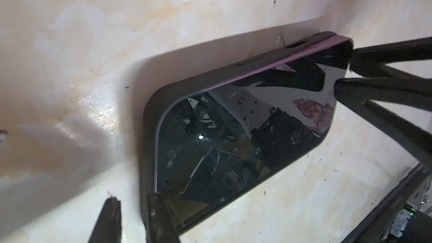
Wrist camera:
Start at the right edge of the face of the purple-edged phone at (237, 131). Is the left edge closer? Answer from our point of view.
yes
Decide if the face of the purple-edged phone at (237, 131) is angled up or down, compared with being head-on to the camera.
down
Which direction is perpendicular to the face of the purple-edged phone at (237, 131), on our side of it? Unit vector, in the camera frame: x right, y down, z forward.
x=0.70, y=0.41, z=-0.59
